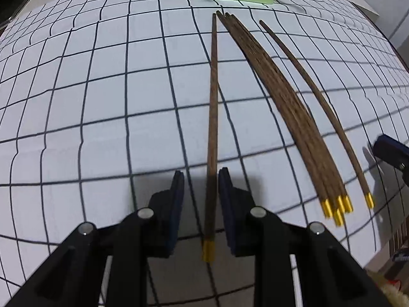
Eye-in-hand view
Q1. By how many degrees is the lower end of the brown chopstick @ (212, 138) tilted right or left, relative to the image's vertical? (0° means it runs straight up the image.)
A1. 1° left

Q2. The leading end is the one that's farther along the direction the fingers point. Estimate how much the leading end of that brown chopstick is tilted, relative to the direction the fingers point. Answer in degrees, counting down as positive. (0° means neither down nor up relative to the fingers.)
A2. -49

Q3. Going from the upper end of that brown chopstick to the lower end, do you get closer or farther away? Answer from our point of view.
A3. closer

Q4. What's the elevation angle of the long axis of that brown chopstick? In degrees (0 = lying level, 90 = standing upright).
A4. 0°

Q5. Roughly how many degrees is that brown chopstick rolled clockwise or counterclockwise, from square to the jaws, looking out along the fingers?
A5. 4° clockwise

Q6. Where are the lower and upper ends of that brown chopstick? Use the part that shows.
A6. (207, 262) and (214, 13)

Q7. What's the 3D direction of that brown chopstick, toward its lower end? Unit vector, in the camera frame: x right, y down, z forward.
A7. (-0.04, 0.94, -0.32)

